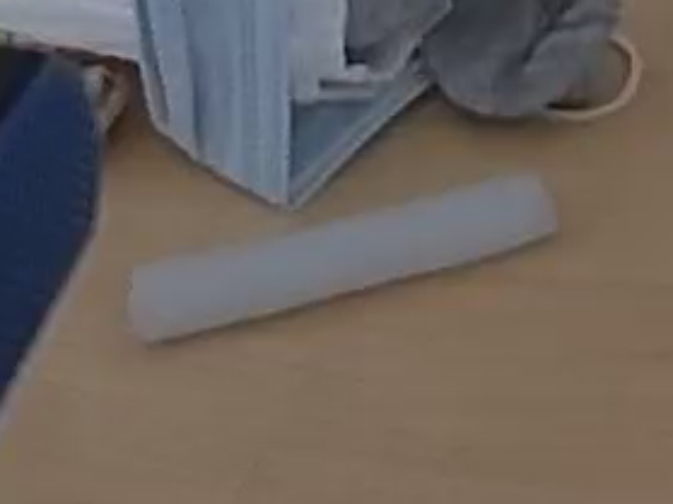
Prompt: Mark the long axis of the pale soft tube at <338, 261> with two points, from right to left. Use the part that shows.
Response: <552, 203> and <123, 310>

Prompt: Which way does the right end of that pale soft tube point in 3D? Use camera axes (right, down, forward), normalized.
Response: [0.96, -0.26, -0.01]

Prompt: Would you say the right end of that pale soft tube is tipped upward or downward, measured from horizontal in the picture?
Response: Up.

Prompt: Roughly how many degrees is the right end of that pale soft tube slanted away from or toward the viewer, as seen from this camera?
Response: 1° toward.

